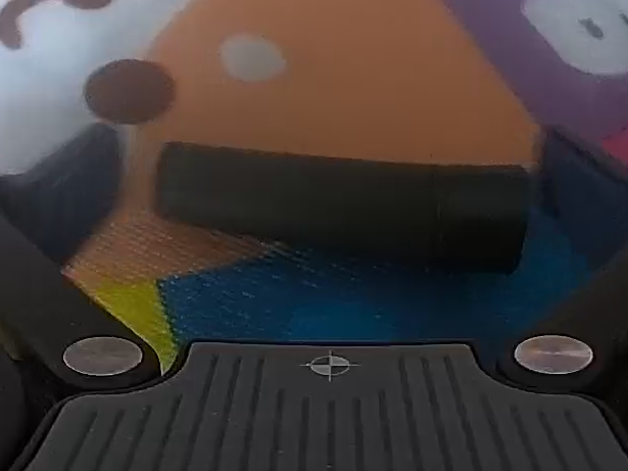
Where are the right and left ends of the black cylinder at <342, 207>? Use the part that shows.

<528, 226> and <156, 177>

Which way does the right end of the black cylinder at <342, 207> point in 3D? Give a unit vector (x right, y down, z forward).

[0.95, 0.15, -0.27]

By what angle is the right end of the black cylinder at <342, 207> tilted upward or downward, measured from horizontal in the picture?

7° down

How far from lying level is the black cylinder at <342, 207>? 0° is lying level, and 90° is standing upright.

13°

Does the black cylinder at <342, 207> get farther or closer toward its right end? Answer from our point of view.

closer

